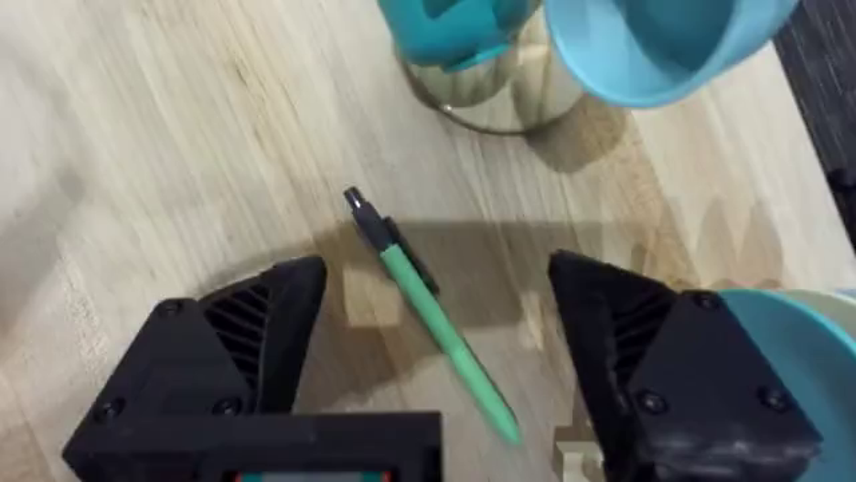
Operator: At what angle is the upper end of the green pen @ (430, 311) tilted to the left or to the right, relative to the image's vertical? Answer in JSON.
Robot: {"direction": "left", "degrees": 34}
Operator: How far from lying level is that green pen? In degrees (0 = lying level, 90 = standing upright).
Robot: 1°
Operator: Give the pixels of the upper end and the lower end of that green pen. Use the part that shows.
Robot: (348, 188) and (519, 444)
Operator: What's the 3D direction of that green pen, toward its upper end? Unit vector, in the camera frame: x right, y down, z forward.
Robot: (-0.55, -0.83, -0.06)
